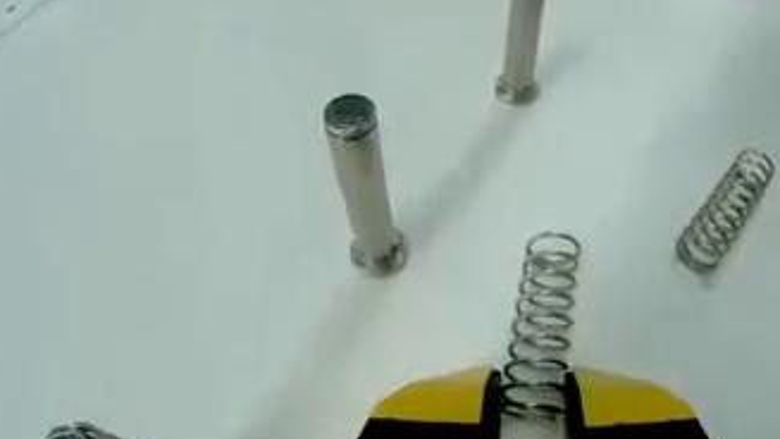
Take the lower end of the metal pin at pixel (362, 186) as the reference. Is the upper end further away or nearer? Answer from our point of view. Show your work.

Ends: upper (343, 96); lower (385, 275)
Axis, lower to upper (right, down, forward): x=-0.11, y=-0.56, z=-0.82
Result: Nearer

